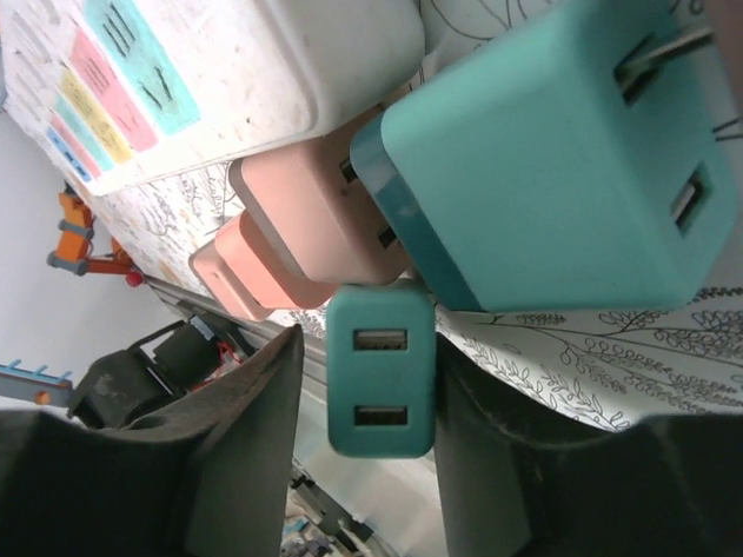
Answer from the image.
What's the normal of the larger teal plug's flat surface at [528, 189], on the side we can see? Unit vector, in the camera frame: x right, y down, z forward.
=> (-0.63, 0.60, -0.50)
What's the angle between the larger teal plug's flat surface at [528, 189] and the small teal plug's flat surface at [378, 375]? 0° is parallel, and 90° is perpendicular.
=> 51 deg
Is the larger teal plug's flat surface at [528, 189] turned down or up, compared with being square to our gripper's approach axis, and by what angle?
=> 1 deg down
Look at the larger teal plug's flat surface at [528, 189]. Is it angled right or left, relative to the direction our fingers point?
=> left
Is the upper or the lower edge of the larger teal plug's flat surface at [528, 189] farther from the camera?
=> the lower edge
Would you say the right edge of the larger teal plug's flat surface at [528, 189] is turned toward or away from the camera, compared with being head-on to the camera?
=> toward the camera
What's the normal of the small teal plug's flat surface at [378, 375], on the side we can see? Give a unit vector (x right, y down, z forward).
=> (-0.07, 0.15, -0.99)
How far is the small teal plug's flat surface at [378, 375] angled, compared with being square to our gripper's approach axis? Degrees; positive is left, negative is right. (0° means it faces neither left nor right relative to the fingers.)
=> 6
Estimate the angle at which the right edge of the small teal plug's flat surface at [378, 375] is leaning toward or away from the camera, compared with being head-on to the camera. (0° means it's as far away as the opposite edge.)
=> 4 deg toward the camera
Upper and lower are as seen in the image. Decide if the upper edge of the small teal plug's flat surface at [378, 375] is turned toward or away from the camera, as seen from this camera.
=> toward the camera
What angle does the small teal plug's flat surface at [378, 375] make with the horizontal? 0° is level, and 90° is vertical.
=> 52 deg
